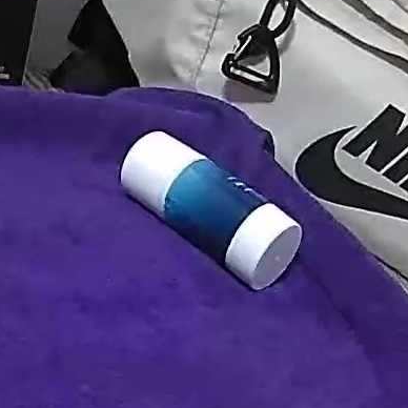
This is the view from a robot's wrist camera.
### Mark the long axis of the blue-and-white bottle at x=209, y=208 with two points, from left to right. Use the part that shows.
x=127, y=151 and x=286, y=270

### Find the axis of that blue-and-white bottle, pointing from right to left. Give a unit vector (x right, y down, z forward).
(-0.73, -0.53, 0.43)

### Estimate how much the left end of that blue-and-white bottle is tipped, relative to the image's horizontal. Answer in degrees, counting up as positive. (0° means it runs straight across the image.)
37

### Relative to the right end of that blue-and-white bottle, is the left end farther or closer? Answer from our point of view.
Farther.

